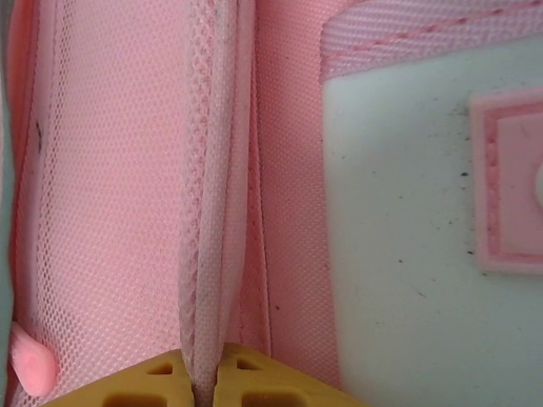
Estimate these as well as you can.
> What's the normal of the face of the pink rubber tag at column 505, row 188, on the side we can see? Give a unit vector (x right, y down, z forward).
(-0.64, 0.00, -0.77)
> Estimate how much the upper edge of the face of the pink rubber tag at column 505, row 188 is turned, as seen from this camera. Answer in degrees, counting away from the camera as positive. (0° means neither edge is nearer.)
1
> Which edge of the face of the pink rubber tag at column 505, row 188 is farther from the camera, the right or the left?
Left
